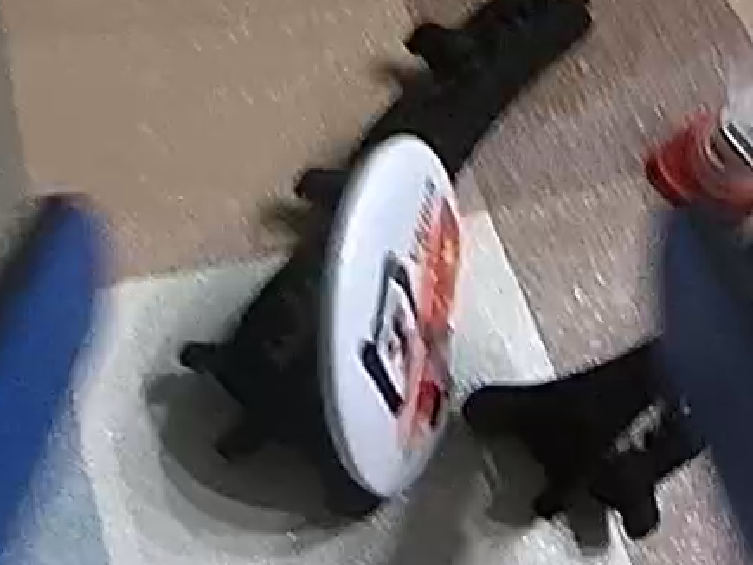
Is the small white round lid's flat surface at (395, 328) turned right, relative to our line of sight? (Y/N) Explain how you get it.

Normal (right, down, forward): x=0.88, y=0.04, z=-0.47
Result: Y

